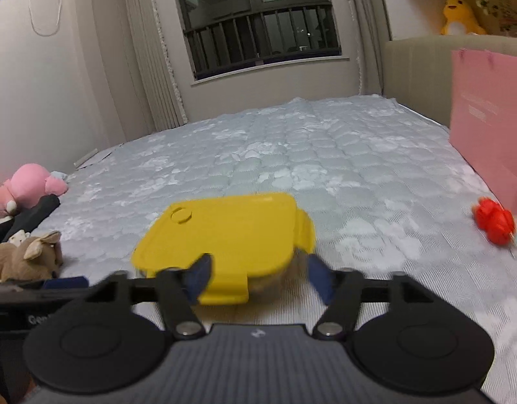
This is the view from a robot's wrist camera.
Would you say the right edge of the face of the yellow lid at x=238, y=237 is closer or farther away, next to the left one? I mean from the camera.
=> closer
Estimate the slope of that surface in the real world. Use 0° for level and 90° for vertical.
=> 1 deg
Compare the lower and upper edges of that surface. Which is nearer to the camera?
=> lower
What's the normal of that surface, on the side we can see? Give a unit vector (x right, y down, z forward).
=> (-0.20, -0.84, -0.51)
